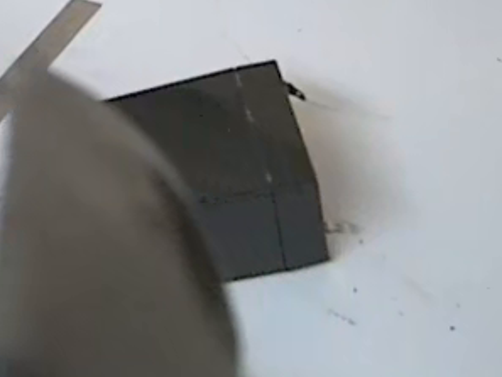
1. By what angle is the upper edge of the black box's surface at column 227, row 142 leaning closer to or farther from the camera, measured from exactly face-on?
43° farther
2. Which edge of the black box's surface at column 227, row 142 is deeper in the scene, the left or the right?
left
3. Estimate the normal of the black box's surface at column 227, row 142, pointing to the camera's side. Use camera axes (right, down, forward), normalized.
(-0.11, -0.65, -0.75)
